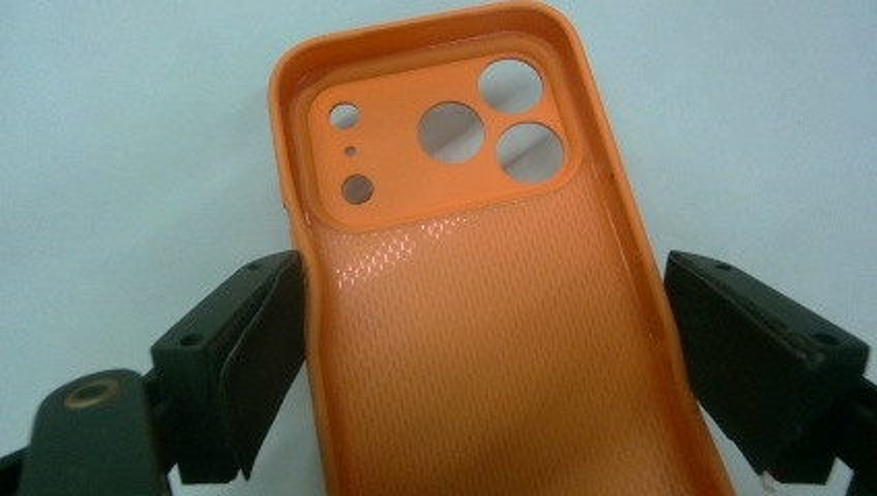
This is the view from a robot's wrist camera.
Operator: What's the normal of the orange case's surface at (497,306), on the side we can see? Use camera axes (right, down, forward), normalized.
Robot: [-0.01, -0.26, -0.96]
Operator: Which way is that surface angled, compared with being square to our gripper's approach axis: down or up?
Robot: Up.
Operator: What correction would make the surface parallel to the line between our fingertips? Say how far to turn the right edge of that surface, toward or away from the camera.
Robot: Turn it away from the camera by 1°.
